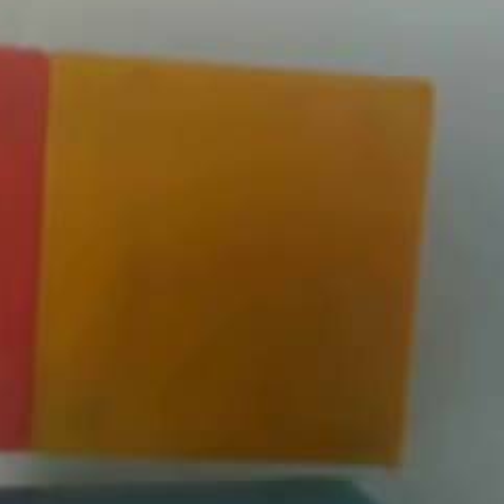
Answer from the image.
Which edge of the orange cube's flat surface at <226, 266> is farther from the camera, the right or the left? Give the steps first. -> Normal (right, down, forward): (0.24, -0.03, -0.97)
Result: The right edge.
